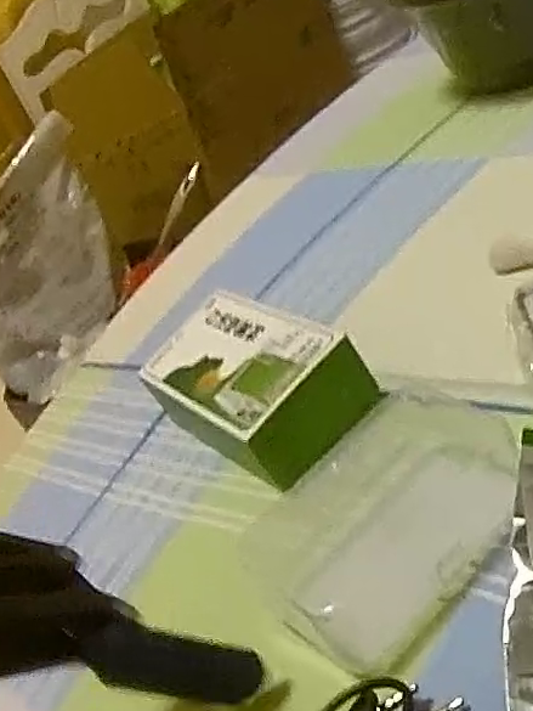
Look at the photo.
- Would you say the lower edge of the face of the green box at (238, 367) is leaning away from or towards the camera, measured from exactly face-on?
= towards
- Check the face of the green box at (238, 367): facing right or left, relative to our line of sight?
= left
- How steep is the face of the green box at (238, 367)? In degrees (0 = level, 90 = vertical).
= 3 deg
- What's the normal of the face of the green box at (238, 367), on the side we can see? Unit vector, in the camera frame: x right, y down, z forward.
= (-0.53, -0.69, -0.48)
